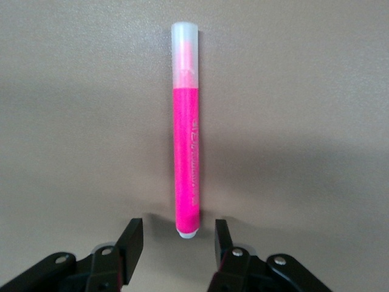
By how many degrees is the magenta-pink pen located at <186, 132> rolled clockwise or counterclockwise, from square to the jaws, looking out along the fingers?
0 degrees
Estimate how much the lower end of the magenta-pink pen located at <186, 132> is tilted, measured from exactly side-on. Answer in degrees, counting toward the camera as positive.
-7
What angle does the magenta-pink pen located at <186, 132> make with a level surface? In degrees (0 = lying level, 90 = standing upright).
2 degrees
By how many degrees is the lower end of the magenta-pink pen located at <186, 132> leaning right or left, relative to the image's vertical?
Right by 1 degree
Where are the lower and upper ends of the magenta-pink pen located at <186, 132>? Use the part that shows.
<187, 238> and <185, 22>
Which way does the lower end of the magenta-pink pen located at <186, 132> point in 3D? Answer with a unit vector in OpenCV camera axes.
[0.01, 0.99, 0.16]
